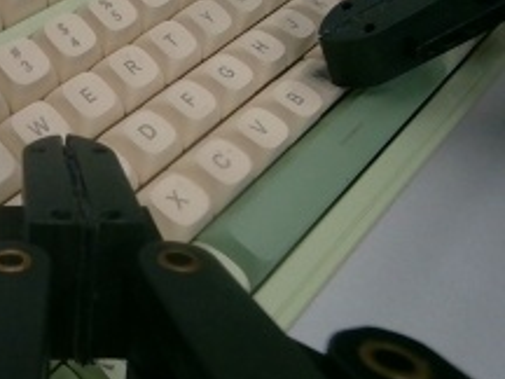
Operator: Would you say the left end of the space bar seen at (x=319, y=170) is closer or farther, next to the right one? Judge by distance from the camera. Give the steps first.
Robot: Ends: left (x=221, y=264); right (x=436, y=57)
Axis, right to left (right, down, forward): [-0.54, 0.53, -0.66]
Result: Closer
